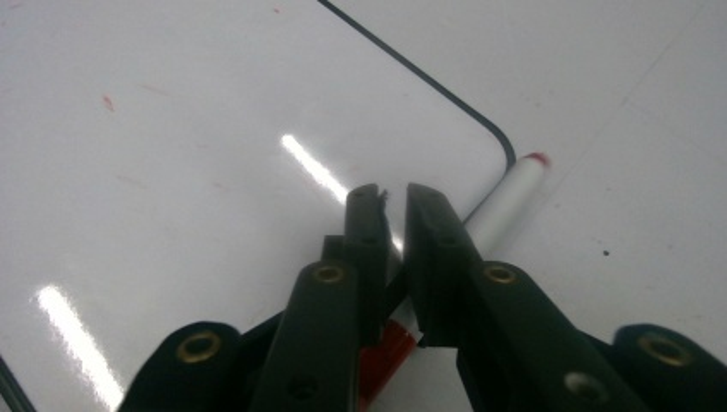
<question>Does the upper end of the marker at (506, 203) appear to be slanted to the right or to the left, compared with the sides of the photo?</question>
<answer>Right.</answer>
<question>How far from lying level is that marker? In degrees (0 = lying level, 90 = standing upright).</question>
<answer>2 deg.</answer>
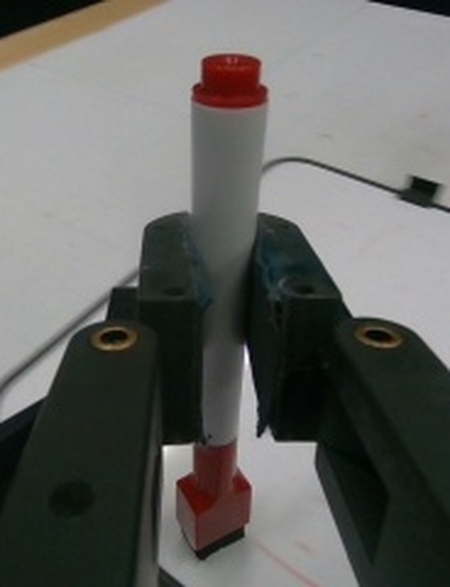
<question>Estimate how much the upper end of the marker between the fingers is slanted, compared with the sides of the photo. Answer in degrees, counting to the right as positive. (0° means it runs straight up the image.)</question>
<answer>2</answer>
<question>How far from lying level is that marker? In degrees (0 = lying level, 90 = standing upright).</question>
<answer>71 deg.</answer>
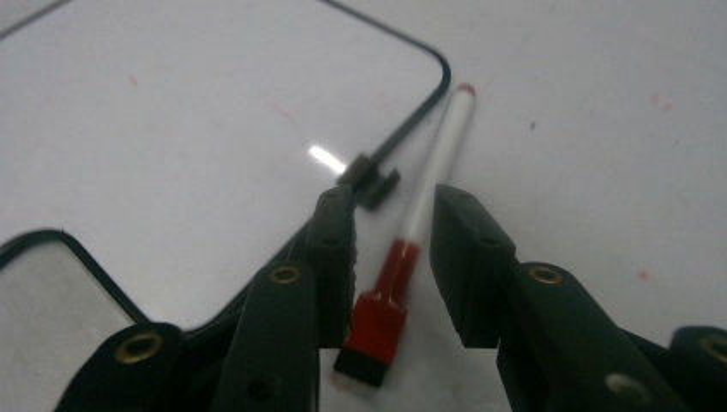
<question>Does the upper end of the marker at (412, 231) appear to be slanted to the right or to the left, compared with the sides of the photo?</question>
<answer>Right.</answer>
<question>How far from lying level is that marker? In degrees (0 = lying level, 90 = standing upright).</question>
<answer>2 deg.</answer>
